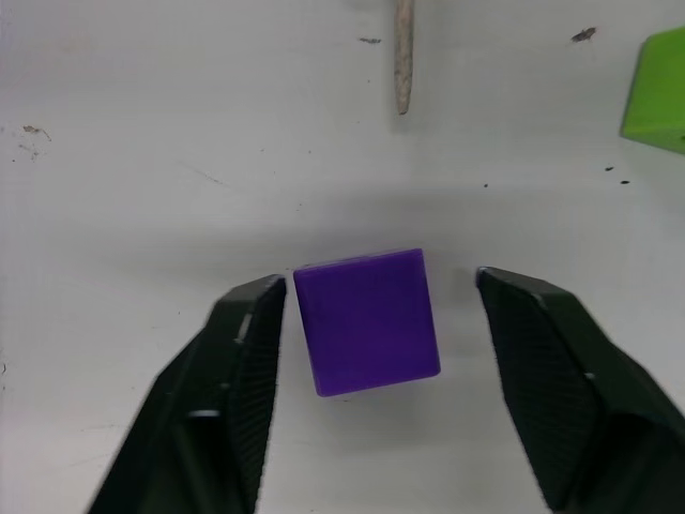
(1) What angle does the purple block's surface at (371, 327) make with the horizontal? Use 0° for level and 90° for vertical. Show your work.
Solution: Normal (right, down, forward): (-0.08, 0.05, -1.00)
Up: (0.04, 0.00, -1.00)
Result: 8 degrees
